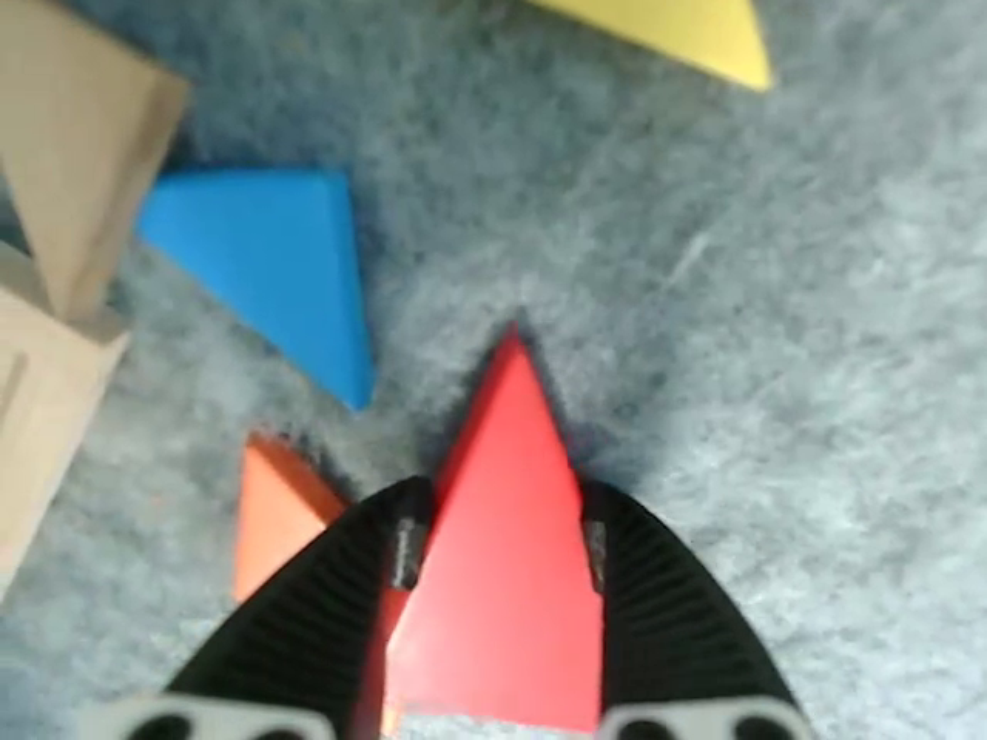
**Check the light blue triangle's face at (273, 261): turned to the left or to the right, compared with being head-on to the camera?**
To the left.

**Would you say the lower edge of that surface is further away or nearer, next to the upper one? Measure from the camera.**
Further away.

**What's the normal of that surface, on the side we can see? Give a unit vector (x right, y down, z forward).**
x=-0.13, y=0.45, z=-0.88

